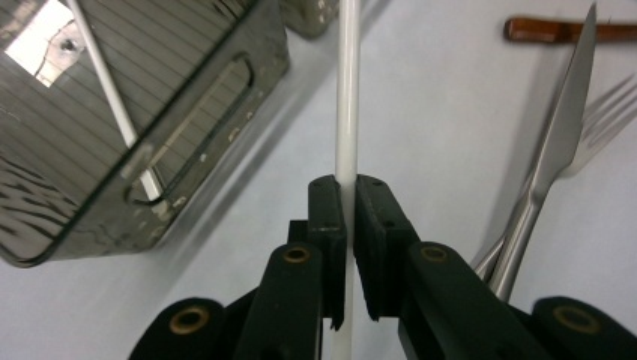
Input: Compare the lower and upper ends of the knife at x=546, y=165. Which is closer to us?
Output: Lower.
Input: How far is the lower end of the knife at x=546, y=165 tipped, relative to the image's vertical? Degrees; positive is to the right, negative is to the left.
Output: -21
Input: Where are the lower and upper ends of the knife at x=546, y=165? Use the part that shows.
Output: x=495, y=297 and x=608, y=4
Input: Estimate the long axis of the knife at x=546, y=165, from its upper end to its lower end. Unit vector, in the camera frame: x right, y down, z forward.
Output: [-0.40, 0.91, -0.07]
